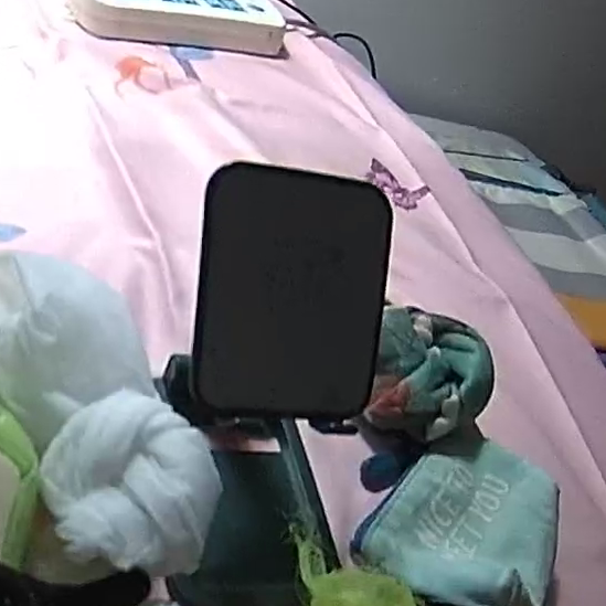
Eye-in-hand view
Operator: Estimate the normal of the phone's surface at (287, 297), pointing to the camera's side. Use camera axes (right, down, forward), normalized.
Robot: (0.44, 0.13, -0.89)
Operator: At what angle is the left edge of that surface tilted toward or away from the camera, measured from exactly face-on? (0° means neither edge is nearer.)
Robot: 25 degrees toward
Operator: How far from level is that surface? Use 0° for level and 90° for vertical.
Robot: 54 degrees
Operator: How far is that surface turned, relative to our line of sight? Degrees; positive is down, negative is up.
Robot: 8
